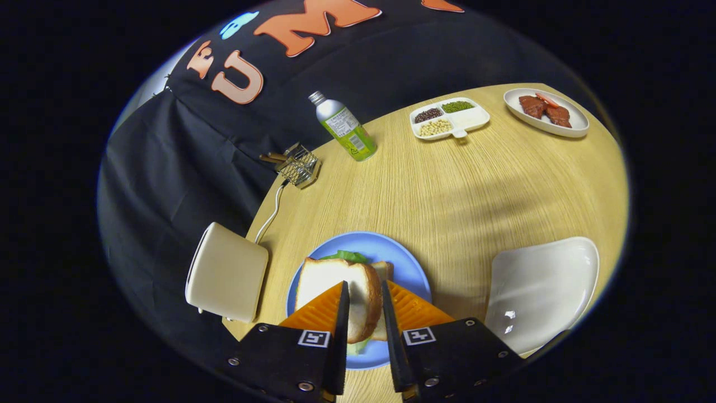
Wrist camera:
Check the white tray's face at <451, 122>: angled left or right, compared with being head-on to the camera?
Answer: Left
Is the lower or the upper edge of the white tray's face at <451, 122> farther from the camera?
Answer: The upper edge
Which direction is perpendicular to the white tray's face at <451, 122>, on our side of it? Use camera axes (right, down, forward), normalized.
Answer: (-0.59, -0.53, -0.60)
